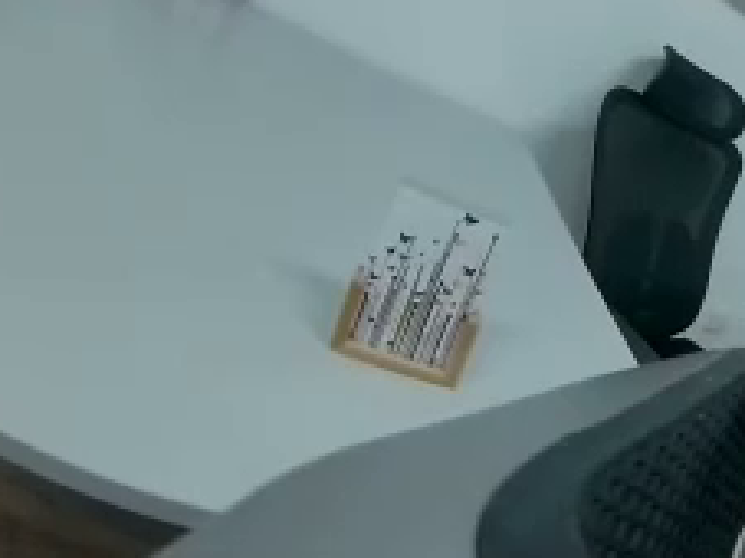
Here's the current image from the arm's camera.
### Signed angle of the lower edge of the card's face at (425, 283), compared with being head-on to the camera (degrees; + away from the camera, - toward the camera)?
17

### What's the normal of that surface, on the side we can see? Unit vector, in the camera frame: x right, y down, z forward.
[-0.20, 0.28, -0.94]

